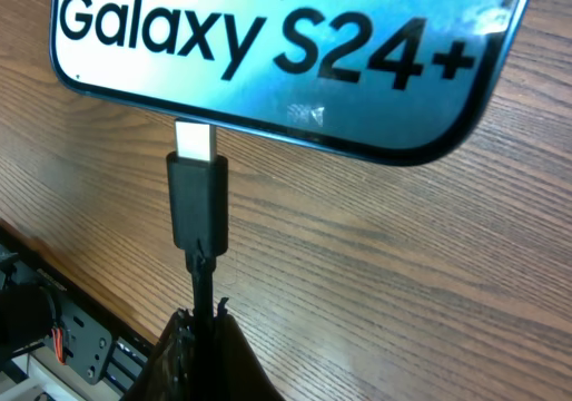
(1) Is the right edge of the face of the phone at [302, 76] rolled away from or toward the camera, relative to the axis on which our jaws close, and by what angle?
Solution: 26° toward the camera
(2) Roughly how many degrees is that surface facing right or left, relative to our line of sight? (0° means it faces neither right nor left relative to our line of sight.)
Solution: 13° left
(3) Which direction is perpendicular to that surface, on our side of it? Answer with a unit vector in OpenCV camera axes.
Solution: x=-0.25, y=0.16, z=-0.95
